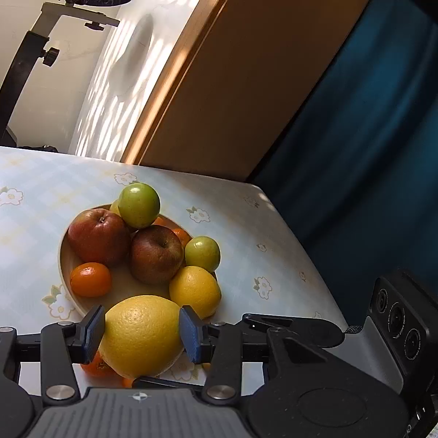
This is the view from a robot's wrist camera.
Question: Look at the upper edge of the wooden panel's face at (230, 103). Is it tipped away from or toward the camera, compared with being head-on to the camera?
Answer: toward

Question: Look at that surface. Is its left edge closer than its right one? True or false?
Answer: true

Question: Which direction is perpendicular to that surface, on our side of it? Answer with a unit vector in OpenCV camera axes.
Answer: x=0.42, y=0.75, z=-0.51

